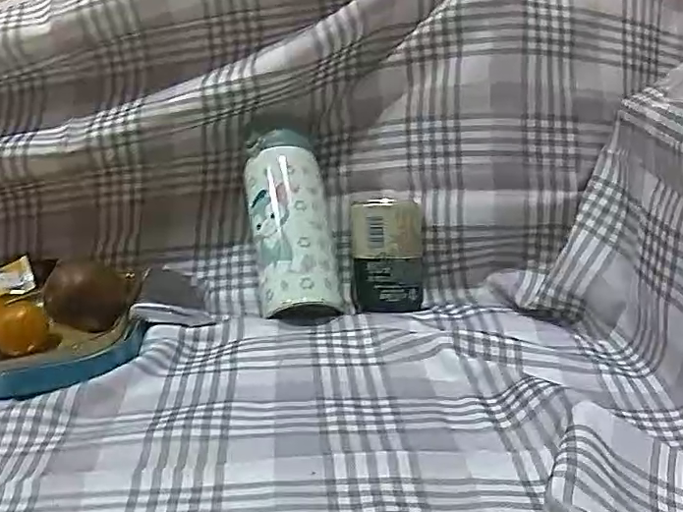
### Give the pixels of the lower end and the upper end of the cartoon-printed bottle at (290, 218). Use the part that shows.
(307, 318) and (272, 120)

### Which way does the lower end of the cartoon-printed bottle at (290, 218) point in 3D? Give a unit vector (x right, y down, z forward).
x=0.15, y=0.88, z=-0.45

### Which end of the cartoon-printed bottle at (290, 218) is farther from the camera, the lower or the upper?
upper

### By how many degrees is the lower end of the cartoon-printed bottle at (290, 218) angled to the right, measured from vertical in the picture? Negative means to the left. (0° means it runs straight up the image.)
10

